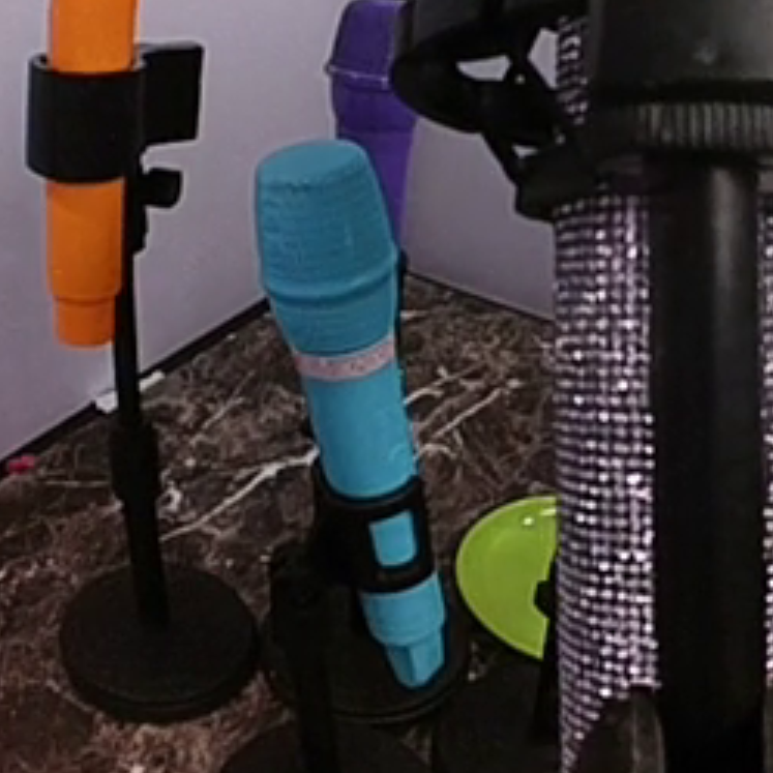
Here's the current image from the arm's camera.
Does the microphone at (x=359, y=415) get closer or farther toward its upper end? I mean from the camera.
closer
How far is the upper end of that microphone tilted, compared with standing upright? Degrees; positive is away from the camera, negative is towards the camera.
-1
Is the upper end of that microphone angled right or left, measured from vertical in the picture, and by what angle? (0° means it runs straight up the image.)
13 degrees left
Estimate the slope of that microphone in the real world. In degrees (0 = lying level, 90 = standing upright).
78 degrees
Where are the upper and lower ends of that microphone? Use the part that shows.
(x=306, y=143) and (x=429, y=684)
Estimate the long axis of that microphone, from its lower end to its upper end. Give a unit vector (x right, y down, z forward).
[-0.16, -0.82, -0.55]
